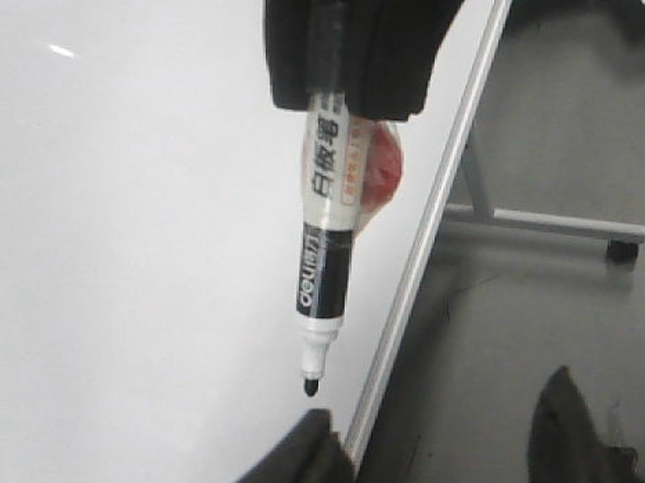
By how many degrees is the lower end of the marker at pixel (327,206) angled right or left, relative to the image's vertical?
2 deg left
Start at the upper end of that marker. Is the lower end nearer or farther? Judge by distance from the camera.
Farther
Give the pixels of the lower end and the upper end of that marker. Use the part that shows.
(320,396) and (335,0)
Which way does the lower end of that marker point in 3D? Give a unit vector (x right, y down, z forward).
[-0.04, 0.89, 0.46]
